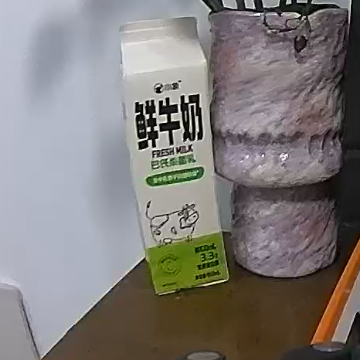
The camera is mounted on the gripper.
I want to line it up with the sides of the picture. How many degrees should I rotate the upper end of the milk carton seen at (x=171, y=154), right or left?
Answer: turn it right by 5 deg
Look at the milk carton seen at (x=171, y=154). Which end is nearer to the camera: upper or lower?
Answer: upper
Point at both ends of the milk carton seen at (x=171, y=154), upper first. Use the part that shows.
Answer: (x=165, y=18) and (x=189, y=289)
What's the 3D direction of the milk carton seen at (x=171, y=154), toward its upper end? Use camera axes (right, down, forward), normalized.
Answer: [-0.10, -0.96, -0.27]
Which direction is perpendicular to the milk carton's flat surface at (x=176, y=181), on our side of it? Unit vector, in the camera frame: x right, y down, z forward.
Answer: [0.14, 0.29, -0.95]
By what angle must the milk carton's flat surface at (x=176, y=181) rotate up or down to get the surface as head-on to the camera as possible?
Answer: turn it up by 17 deg
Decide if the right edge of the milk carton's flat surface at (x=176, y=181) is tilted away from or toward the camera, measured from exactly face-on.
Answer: away
